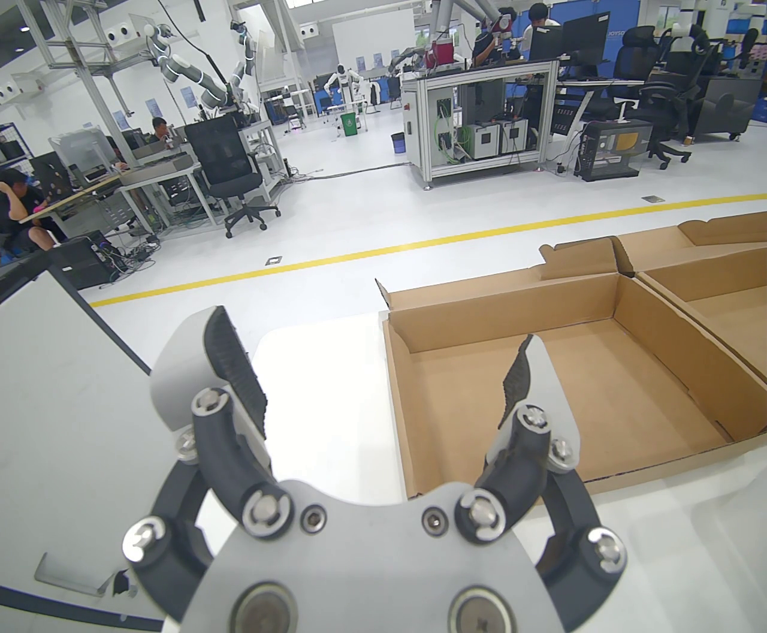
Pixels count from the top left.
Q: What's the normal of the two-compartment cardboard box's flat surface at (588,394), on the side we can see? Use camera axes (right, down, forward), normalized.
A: [-0.15, -0.77, -0.62]
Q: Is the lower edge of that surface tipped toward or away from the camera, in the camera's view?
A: Toward
